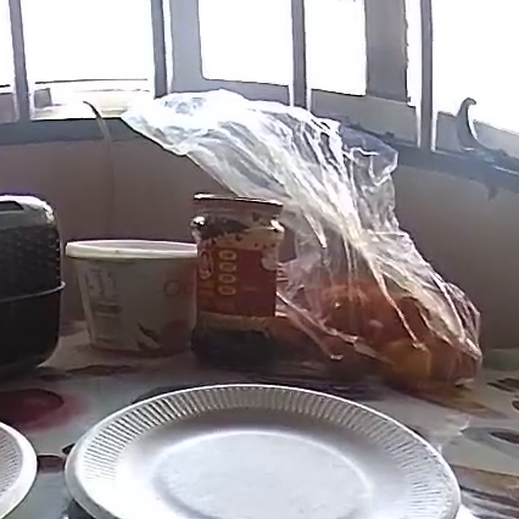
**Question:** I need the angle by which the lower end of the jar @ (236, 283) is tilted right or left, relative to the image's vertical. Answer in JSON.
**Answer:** {"direction": "left", "degrees": 1}

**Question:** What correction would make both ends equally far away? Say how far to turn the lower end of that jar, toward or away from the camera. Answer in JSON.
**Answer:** {"turn": "toward", "degrees": 6}

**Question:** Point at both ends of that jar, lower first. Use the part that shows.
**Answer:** (234, 370) and (237, 197)

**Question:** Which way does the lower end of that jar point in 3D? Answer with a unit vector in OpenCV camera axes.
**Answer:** x=-0.06, y=1.00, z=0.08

